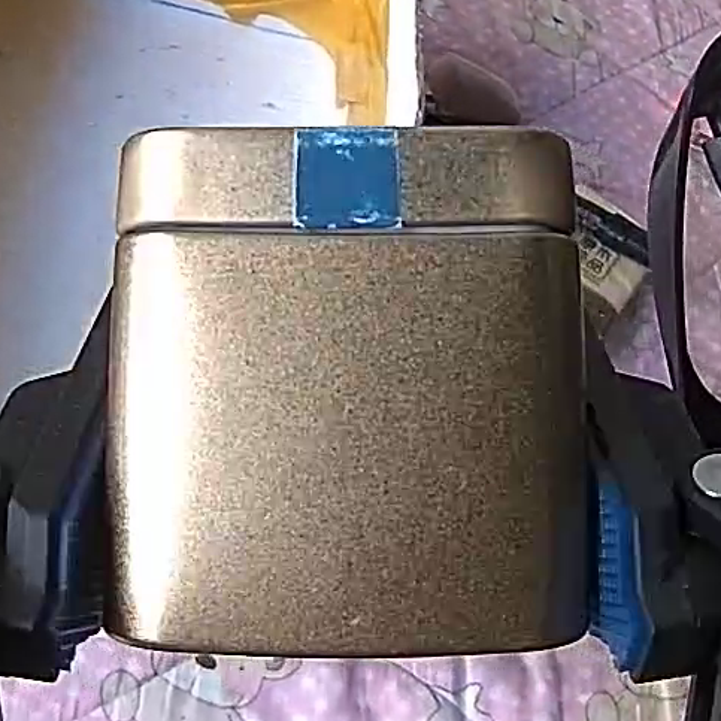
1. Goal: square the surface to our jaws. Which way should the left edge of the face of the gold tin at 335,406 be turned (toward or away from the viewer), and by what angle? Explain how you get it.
Normal (right, down, forward): x=0.02, y=-0.02, z=-1.00
Line between the fingertips: x=1.00, y=0.00, z=0.04
Result: Turn it toward the viewer by 1 degree
